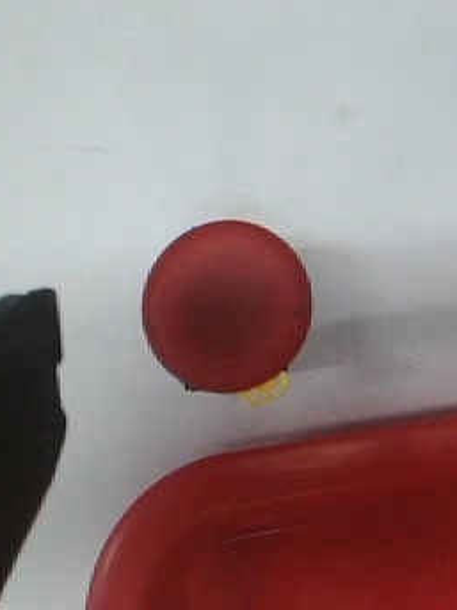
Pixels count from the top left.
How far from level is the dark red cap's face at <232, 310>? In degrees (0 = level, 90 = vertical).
3°

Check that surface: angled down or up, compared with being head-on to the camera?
Up

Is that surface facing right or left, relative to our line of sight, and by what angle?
2° right

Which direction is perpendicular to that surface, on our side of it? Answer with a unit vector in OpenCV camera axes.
(0.03, -0.16, -0.99)

